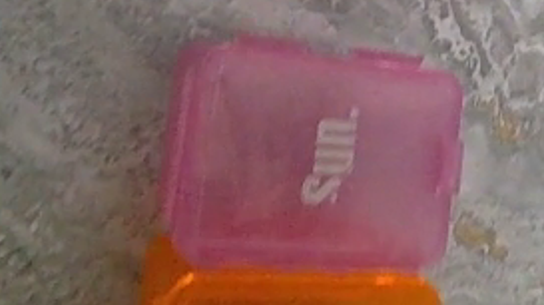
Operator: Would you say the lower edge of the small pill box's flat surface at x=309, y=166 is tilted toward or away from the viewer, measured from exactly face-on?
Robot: Away from the viewer
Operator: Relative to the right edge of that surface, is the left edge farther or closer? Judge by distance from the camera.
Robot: Closer
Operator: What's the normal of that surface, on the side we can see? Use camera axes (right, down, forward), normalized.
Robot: x=0.26, y=0.18, z=-0.95
